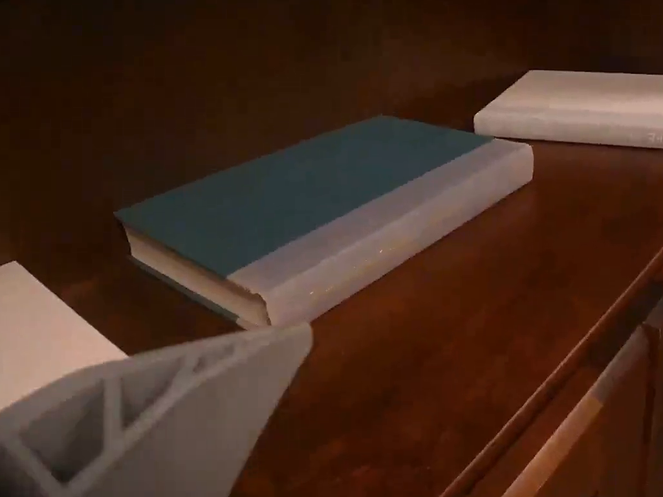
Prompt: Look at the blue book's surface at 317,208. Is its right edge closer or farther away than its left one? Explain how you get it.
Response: Normal (right, down, forward): x=-0.13, y=-0.87, z=-0.47
Result: closer

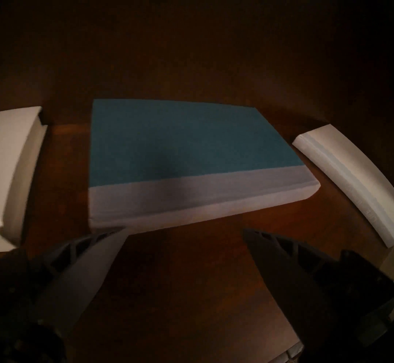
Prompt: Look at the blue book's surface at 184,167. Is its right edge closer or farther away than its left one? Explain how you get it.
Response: Normal (right, down, forward): x=0.27, y=-0.60, z=-0.75
Result: farther away

